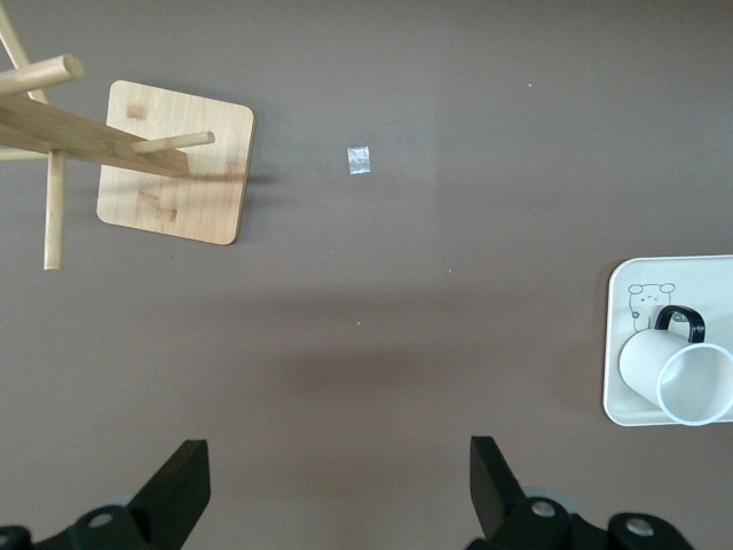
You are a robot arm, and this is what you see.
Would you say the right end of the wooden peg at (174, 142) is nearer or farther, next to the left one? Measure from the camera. Nearer.
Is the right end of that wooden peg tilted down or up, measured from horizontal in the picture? Up.
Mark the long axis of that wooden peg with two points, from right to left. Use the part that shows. (214, 136) and (132, 149)
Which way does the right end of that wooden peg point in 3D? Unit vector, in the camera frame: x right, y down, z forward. x=0.95, y=-0.03, z=-0.31
